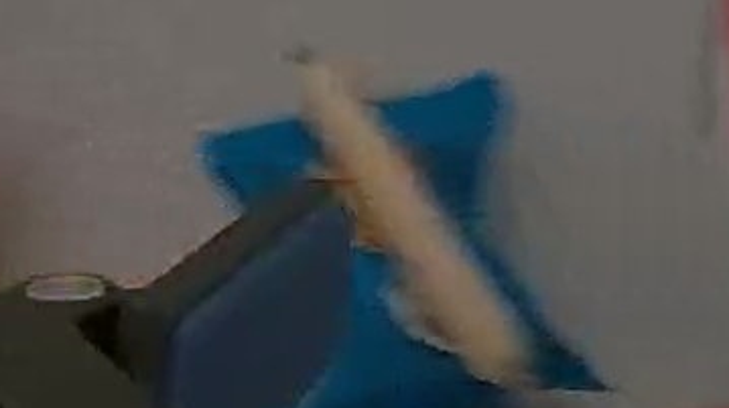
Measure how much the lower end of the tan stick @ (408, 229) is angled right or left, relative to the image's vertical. 33 degrees right
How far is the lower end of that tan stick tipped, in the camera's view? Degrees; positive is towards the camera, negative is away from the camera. 22
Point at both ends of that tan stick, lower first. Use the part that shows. (519, 394) and (302, 61)
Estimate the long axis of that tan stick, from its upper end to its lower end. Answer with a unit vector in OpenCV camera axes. (0.49, 0.78, -0.40)
